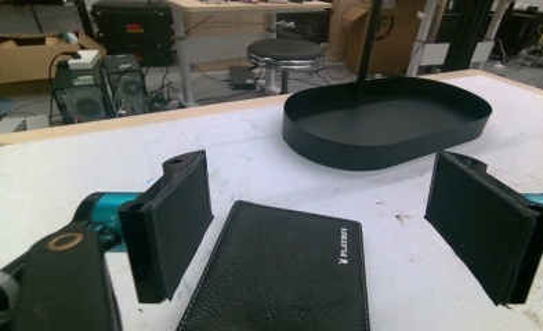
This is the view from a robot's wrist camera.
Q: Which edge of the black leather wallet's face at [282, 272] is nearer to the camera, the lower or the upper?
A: the lower edge
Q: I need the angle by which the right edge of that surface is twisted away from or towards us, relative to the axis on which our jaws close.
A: away from us by 5°
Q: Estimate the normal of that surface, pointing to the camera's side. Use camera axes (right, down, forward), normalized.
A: x=0.05, y=-0.82, z=-0.56
